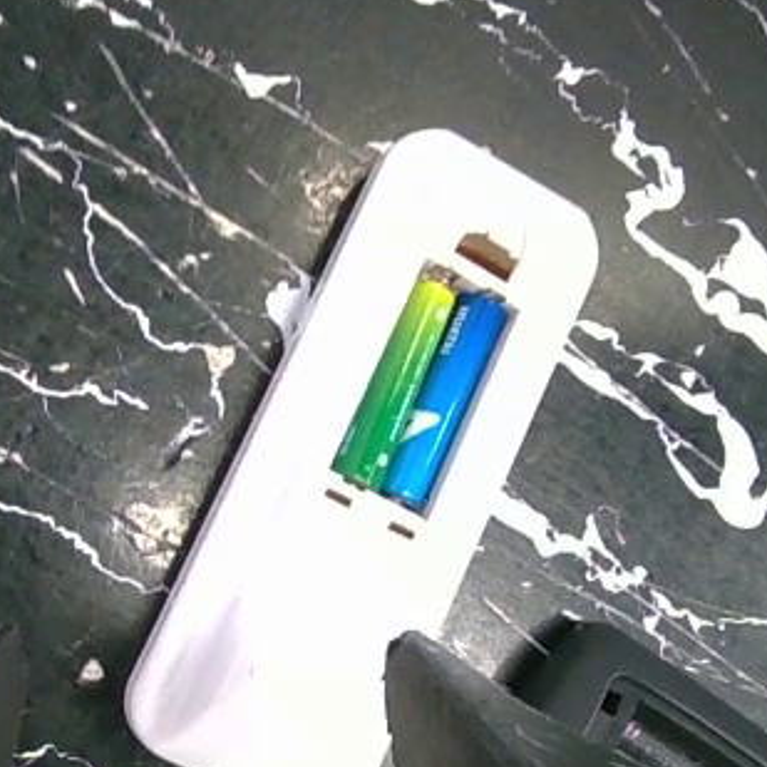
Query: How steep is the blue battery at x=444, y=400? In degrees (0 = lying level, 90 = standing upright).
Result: 2°.
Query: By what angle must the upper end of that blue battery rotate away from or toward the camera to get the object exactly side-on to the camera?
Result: Turn it toward the camera by 20°.
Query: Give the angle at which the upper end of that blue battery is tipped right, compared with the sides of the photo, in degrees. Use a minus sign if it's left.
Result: 23
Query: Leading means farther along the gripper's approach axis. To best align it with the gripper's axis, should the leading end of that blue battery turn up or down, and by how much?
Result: Turn it down by 32°.
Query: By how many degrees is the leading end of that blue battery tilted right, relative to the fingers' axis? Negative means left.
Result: 27
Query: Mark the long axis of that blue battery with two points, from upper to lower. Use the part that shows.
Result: x=488, y=293 and x=401, y=502
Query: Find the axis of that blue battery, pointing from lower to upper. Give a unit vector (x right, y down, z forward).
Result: [0.36, -0.87, 0.34]
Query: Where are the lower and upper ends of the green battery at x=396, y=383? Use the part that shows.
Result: x=353, y=482 and x=440, y=279
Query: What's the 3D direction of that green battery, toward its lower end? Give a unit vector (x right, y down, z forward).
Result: [-0.37, 0.87, -0.33]
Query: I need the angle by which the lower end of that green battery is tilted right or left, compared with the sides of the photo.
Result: Left by 23°.
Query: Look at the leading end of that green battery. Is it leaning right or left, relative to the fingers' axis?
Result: Right.
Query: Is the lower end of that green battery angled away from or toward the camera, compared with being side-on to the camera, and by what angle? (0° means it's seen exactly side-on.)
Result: Toward by 20°.
